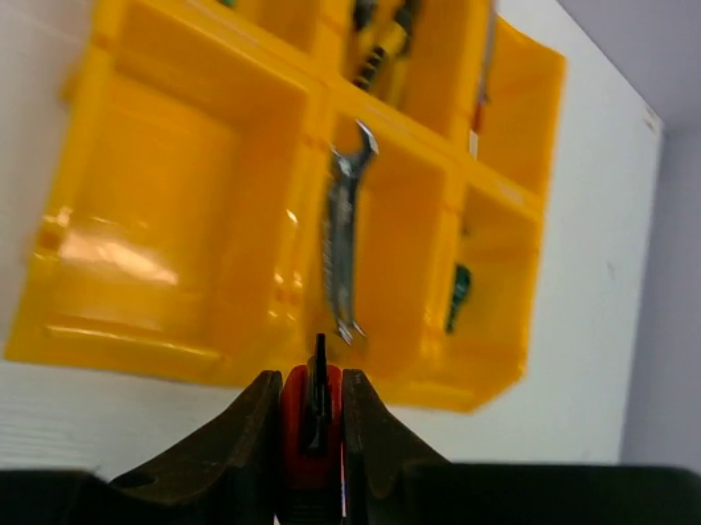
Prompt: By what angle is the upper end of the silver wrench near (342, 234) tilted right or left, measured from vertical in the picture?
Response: 4° right.

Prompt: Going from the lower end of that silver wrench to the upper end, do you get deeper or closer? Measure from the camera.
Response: Closer.

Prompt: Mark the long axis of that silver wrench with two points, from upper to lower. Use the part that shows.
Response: (351, 120) and (334, 342)

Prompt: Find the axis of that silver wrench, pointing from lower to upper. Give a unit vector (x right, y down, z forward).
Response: x=0.08, y=-0.89, z=-0.45

